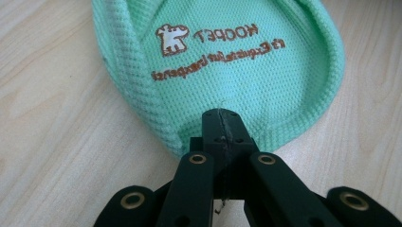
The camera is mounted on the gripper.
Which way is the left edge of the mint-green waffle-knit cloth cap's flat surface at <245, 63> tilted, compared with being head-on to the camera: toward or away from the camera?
Toward.
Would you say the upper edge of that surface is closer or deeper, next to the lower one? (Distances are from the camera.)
Deeper.
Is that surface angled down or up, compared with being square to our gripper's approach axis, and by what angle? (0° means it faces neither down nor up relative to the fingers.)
36° up.
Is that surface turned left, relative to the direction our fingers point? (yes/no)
No.
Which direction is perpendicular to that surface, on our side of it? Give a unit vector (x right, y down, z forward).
(0.13, -0.31, -0.94)
